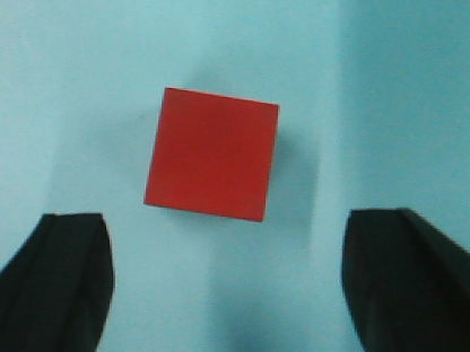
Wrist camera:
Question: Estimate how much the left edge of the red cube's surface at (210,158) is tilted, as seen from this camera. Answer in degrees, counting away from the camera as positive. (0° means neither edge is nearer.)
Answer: -3

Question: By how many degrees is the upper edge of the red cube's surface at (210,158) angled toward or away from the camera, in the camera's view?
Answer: 4° away from the camera

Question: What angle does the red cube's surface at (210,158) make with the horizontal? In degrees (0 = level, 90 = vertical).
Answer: 1°

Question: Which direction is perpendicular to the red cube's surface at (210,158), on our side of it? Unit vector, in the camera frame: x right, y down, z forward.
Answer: (0.09, -0.04, -0.99)

